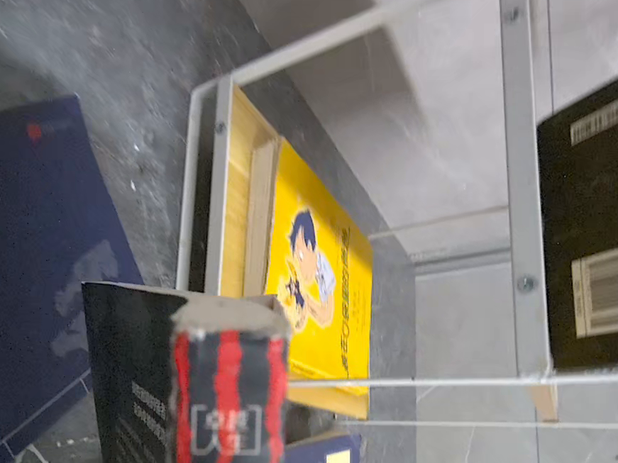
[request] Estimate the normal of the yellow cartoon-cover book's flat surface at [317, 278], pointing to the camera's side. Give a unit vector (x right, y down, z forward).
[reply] (0.90, -0.12, -0.42)
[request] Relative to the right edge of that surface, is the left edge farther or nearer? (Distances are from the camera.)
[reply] nearer
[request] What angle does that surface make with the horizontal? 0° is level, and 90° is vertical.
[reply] 3 deg
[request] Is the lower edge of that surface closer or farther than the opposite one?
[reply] closer
